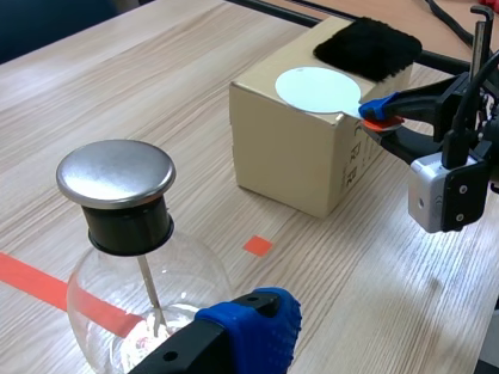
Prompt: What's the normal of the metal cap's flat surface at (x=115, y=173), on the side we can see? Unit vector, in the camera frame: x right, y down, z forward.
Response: (0.01, -0.76, -0.64)

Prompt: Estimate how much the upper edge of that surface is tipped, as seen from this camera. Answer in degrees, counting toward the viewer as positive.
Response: -52

